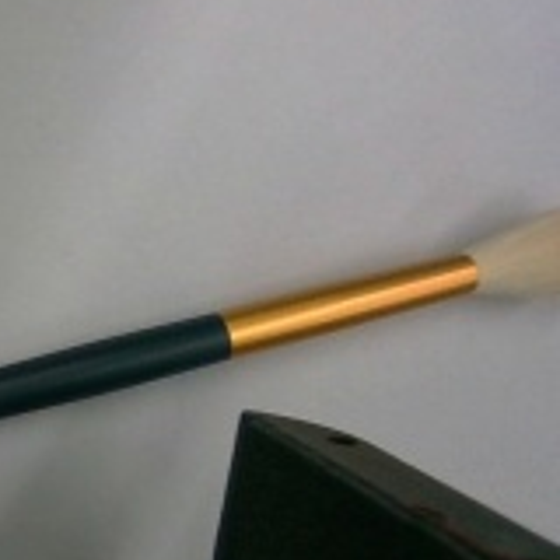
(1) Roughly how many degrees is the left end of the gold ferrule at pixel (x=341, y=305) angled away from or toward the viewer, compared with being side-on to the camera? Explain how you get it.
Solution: Ends: left (x=226, y=335); right (x=477, y=270)
Axis, right to left (right, down, forward): [-0.86, 0.23, -0.45]
Result: 30° toward.
